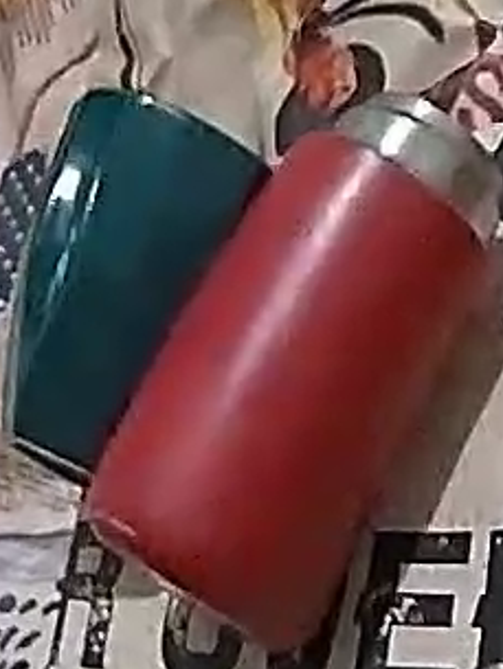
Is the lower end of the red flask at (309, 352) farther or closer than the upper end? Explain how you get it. Ends: lower (190, 599); upper (447, 112)
Axis, upper to lower (right, down, forward): [-0.51, 0.83, -0.21]
Result: closer
